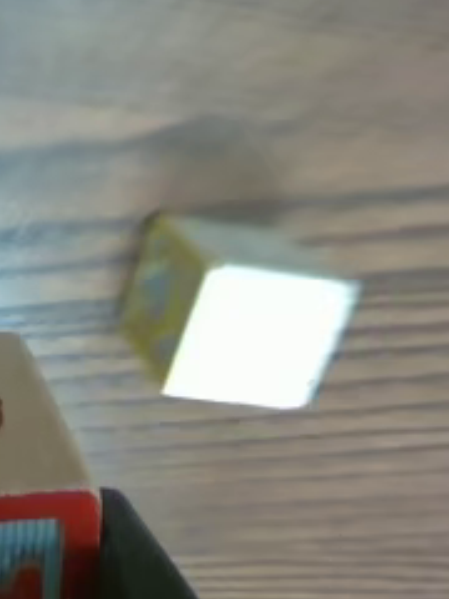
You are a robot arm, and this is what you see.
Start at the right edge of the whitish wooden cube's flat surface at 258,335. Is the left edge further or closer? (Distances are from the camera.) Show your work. Normal (right, down, forward): (0.42, 0.42, -0.80)
Result: closer
